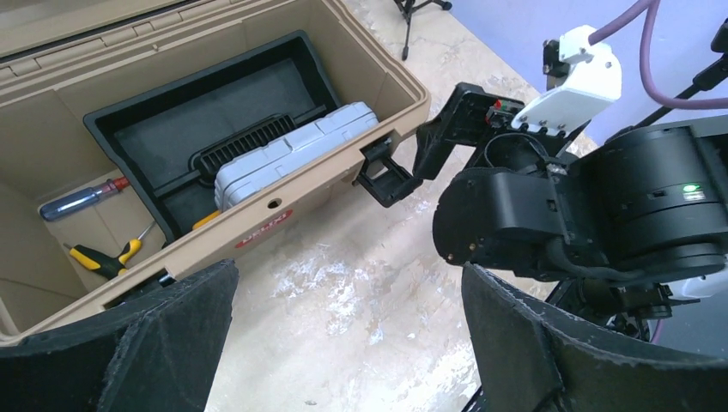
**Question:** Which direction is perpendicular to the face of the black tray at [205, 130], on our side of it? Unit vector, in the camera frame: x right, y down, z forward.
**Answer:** [0.44, -0.04, -0.90]

